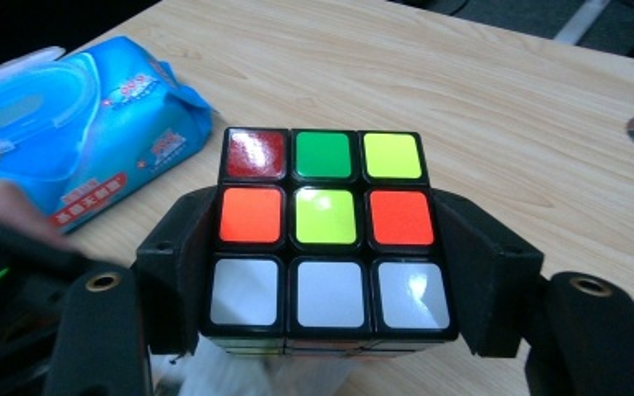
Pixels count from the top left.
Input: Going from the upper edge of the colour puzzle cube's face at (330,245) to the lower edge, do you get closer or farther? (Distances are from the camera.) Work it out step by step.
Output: Normal (right, down, forward): (0.08, -0.48, -0.87)
Result: closer
